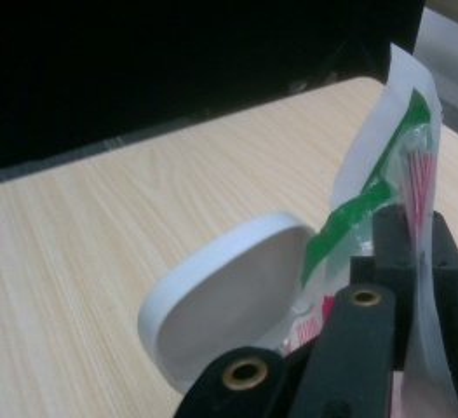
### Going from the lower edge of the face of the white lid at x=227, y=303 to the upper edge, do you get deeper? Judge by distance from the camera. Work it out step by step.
Normal (right, down, forward): (0.59, 0.56, -0.59)
Result: no

